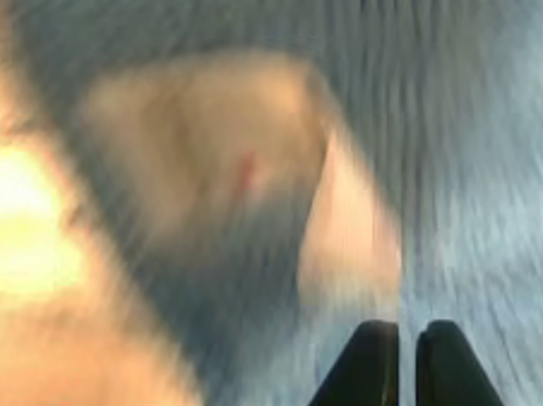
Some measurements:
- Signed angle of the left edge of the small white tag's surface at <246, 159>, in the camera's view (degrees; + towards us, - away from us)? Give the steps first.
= Normal (right, down, forward): (0.07, 0.55, -0.83)
Result: 3
